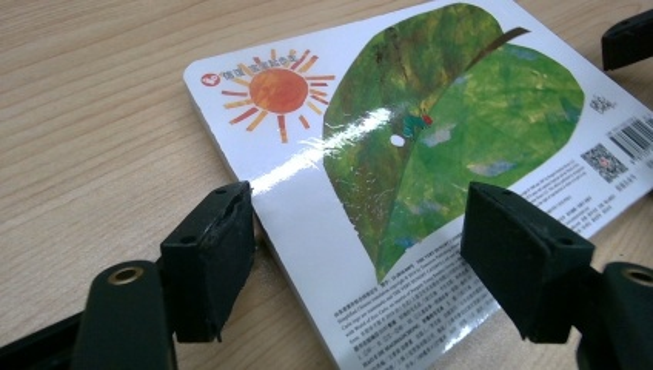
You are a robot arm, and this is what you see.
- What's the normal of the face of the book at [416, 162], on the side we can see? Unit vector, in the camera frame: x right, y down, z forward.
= [0.12, -0.45, -0.88]
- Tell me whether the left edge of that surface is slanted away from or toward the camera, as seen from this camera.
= Toward
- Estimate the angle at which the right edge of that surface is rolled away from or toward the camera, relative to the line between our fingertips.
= 7 degrees away
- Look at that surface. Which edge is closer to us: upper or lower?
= Lower
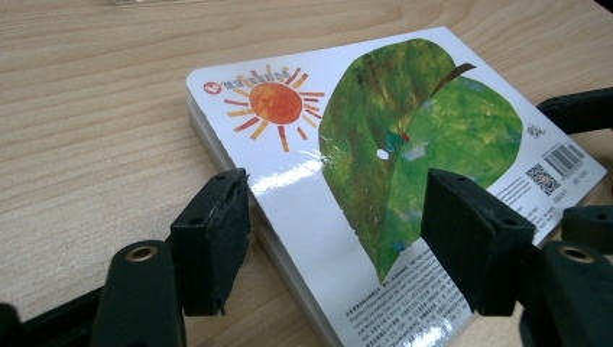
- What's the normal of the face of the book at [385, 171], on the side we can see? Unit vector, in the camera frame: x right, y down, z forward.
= [0.22, -0.52, -0.83]
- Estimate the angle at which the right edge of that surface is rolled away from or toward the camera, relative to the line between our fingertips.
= 13 degrees away
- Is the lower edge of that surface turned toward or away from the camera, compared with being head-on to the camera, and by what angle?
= 35 degrees toward
